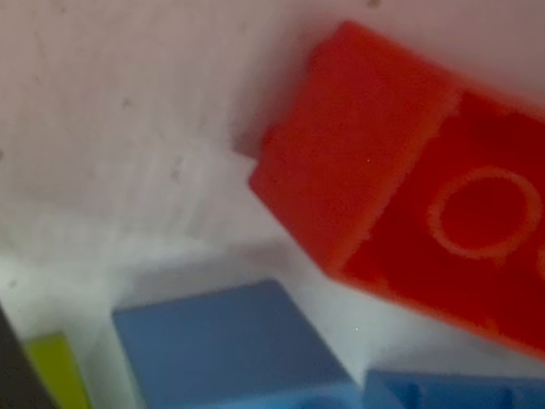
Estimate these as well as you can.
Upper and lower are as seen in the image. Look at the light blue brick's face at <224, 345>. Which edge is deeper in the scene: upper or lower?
The upper edge.
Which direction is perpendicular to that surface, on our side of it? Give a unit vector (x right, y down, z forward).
[-0.04, -0.74, -0.67]
